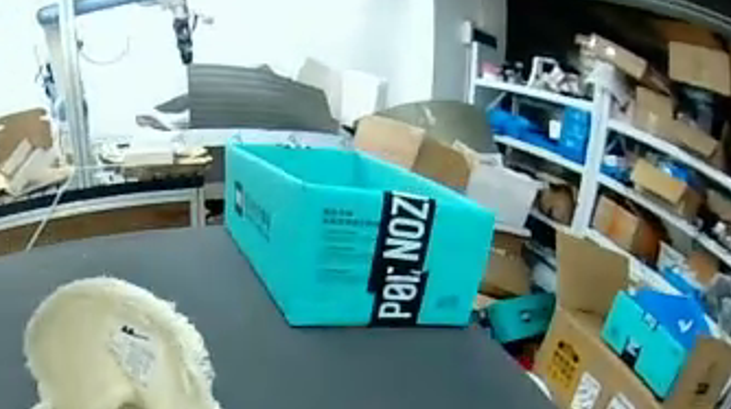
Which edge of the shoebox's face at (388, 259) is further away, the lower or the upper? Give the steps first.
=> Normal (right, down, forward): x=0.42, y=0.26, z=-0.87
Result: lower
